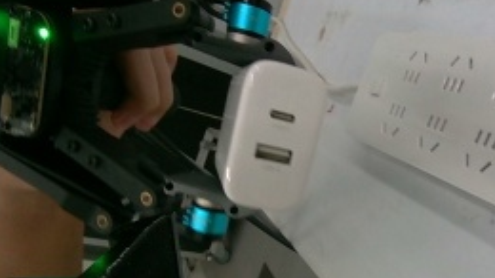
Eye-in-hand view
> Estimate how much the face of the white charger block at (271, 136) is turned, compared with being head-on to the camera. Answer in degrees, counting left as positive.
-4
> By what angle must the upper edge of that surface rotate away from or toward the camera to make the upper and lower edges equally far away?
turn it 5 degrees away from the camera
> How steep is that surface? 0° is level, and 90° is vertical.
73 degrees
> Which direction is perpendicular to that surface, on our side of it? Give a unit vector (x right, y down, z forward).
x=0.02, y=0.09, z=-1.00
